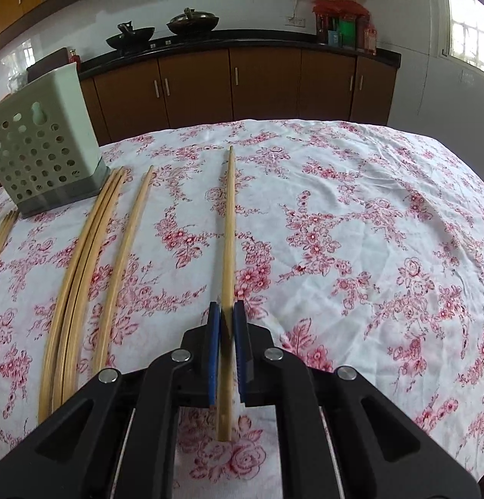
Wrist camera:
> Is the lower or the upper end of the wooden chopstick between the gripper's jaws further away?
The upper end
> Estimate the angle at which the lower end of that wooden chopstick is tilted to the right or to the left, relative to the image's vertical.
To the left by 2 deg
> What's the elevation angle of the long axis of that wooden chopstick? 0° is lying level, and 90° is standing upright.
1 deg
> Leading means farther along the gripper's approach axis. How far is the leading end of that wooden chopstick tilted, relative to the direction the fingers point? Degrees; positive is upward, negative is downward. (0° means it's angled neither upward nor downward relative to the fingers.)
36
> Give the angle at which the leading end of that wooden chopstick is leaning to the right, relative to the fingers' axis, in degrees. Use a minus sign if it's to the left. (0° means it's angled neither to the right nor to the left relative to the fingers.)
2
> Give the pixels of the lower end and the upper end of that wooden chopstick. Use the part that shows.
column 223, row 441 and column 232, row 146
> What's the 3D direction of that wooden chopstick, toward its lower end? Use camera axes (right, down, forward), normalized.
(0.01, 0.77, -0.63)
